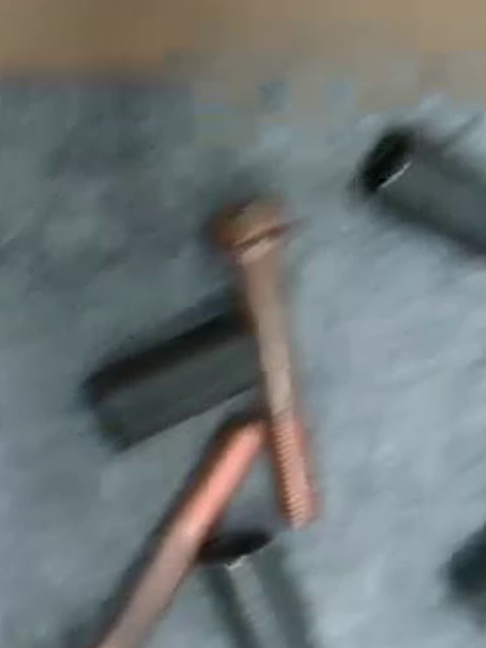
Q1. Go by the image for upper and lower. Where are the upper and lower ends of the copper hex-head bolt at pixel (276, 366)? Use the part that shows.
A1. (247, 203) and (304, 526)

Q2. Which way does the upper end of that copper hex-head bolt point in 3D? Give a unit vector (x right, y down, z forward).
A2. (-0.19, -0.97, -0.18)

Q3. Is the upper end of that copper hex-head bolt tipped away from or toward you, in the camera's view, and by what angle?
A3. 13 degrees toward me.

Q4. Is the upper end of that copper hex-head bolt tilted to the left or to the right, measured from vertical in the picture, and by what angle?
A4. 10 degrees to the left.

